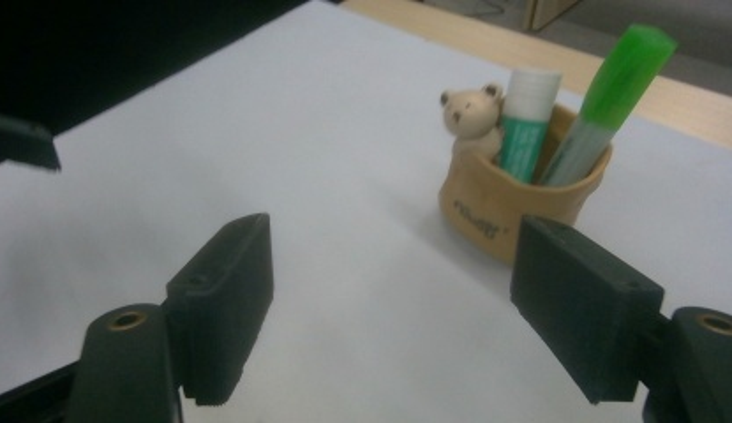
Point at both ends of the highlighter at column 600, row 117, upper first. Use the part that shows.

column 656, row 29 and column 555, row 190

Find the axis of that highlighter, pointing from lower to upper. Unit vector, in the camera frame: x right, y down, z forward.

(0.19, -0.76, -0.63)

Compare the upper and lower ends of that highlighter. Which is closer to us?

upper

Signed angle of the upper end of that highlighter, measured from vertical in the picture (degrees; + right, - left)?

32

